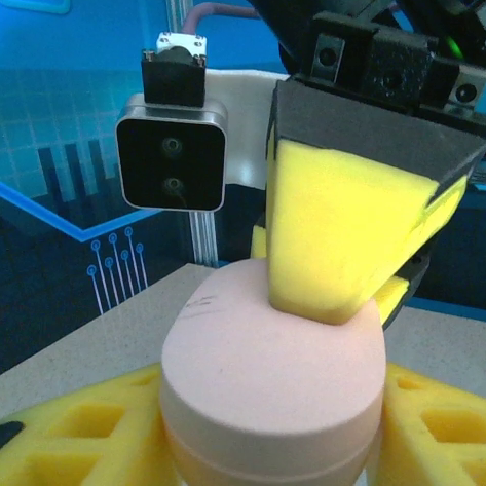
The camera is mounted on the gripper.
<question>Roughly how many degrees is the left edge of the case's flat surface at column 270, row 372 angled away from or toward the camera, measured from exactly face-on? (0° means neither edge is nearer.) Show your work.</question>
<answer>Normal (right, down, forward): [0.03, -0.88, -0.46]
Result: 5 degrees toward</answer>
